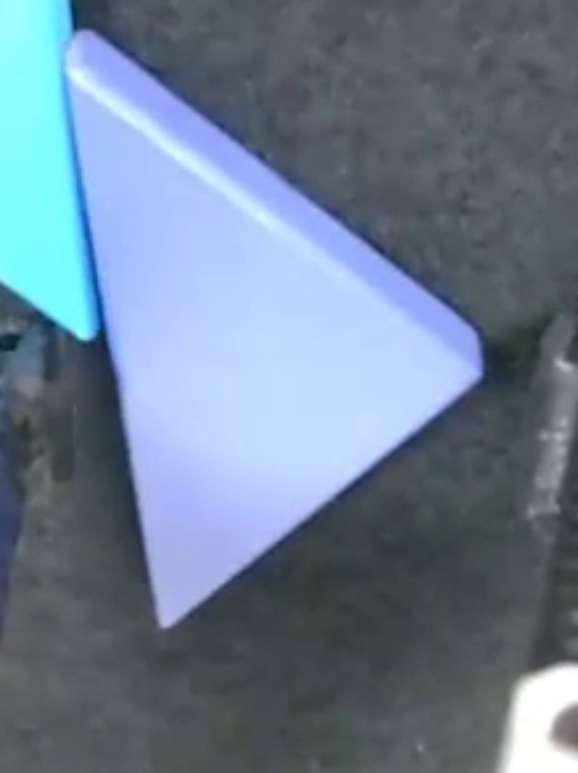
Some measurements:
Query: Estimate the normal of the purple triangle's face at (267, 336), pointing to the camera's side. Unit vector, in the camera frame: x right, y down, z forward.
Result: (-0.01, 0.57, -0.82)
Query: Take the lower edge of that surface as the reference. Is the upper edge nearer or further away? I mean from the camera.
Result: nearer
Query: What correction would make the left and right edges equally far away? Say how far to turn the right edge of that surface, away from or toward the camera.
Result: turn it 2° away from the camera
